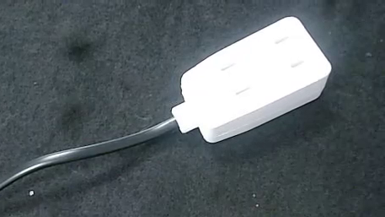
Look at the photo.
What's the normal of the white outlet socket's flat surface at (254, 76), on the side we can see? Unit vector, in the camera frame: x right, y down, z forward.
[-0.09, -0.40, -0.91]

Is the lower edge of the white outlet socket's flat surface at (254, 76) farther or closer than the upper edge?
Closer.

